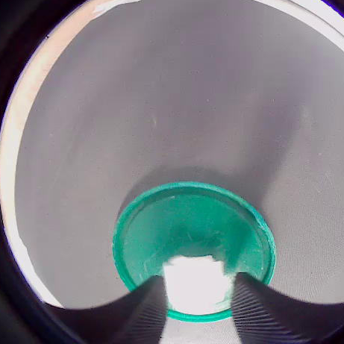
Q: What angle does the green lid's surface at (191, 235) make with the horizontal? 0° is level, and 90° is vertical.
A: 1°
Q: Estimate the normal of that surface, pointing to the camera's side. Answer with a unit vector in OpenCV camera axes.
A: x=-0.20, y=-0.02, z=-0.98
